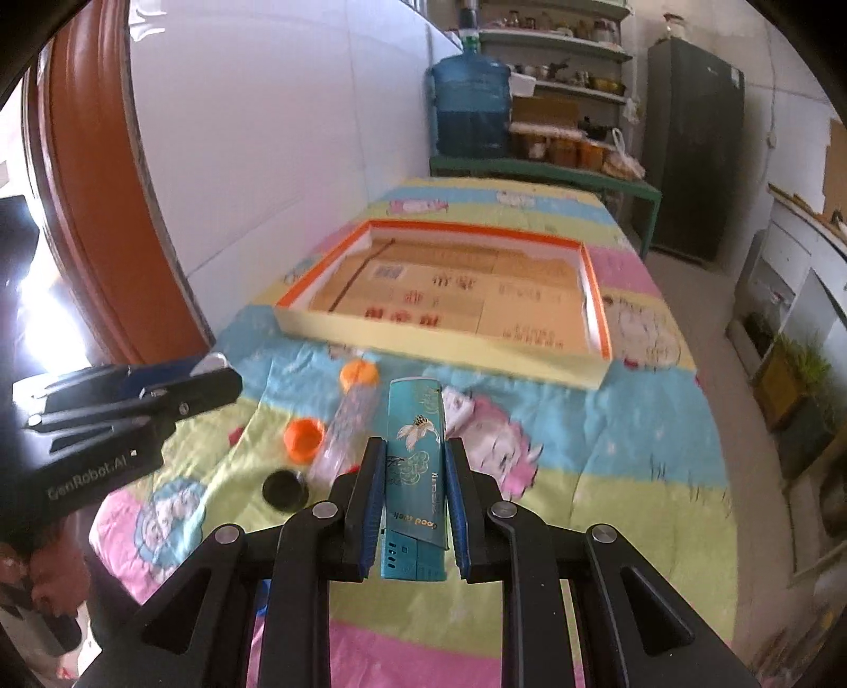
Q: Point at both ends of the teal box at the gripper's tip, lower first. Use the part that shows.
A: (413, 580) and (415, 377)
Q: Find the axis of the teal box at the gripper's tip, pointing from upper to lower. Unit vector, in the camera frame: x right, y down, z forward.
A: (0.01, 0.81, -0.58)
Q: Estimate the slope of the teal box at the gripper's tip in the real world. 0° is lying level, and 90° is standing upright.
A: 13 degrees
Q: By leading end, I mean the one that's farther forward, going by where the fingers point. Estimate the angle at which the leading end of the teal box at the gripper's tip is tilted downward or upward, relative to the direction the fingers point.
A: Upward by 43 degrees
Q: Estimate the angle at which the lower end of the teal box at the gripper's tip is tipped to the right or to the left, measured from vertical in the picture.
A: 0 degrees
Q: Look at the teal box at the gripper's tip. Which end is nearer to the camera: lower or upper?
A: The lower end
